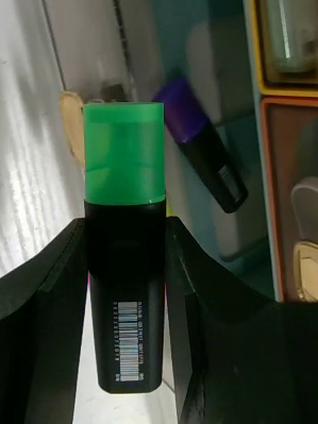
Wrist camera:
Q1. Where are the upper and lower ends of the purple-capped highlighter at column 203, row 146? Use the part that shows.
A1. column 167, row 83 and column 238, row 208

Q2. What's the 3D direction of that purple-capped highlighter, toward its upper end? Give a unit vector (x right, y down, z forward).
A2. x=-0.47, y=-0.67, z=-0.57

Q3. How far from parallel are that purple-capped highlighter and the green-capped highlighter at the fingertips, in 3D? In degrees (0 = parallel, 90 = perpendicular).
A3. 36 degrees

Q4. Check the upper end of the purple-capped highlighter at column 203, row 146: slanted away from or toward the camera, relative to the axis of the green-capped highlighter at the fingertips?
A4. Toward

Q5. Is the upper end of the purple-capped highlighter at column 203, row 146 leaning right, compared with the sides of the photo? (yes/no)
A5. No

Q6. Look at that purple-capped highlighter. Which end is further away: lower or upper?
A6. Lower

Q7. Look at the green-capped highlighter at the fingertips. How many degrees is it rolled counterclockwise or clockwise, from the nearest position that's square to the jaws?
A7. 0 degrees

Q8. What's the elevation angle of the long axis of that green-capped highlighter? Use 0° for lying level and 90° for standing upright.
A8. 2 degrees

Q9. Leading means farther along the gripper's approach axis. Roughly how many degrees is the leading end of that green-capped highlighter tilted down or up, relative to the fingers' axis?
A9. 51 degrees up

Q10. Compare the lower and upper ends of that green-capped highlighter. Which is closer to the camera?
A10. Upper

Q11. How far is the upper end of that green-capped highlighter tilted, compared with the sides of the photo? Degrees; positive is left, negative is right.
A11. 1

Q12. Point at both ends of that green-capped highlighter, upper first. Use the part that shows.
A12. column 125, row 103 and column 130, row 392

